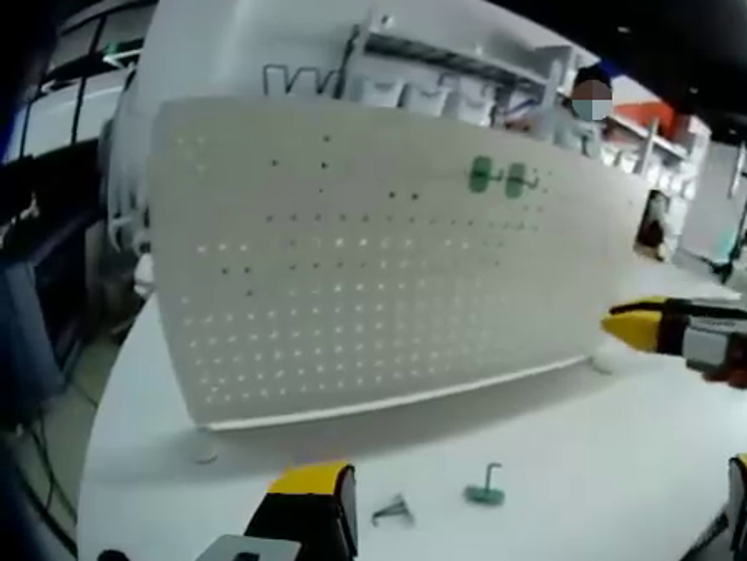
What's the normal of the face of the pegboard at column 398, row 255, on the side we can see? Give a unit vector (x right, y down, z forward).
(0.25, 0.37, -0.89)
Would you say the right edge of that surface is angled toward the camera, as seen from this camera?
no
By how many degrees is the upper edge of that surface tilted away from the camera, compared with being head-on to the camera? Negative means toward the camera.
-20
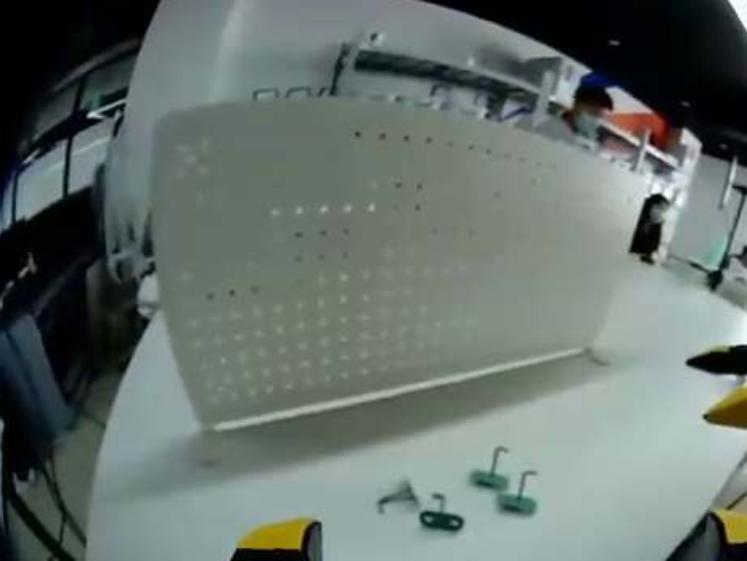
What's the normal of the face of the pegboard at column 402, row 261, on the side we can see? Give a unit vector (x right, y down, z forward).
(0.26, 0.35, -0.90)
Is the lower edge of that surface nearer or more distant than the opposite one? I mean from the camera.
more distant
